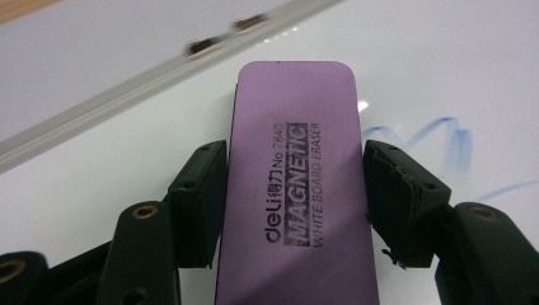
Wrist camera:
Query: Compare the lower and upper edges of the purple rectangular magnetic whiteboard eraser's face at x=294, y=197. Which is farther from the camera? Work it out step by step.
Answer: Normal (right, down, forward): x=-0.03, y=-0.41, z=-0.91
Result: upper
